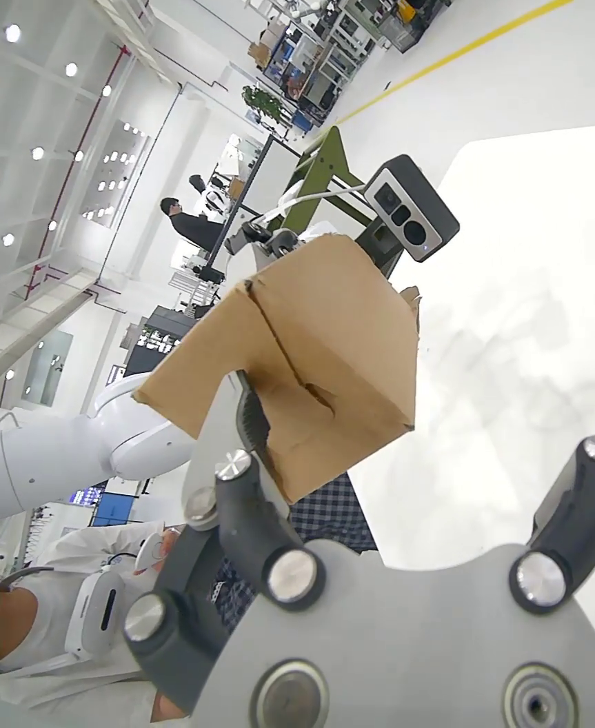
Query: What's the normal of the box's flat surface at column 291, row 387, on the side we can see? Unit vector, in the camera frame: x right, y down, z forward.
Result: (-0.36, 0.50, -0.79)
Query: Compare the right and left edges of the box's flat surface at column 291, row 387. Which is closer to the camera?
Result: The right edge
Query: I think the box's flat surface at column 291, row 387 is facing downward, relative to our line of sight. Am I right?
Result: Yes
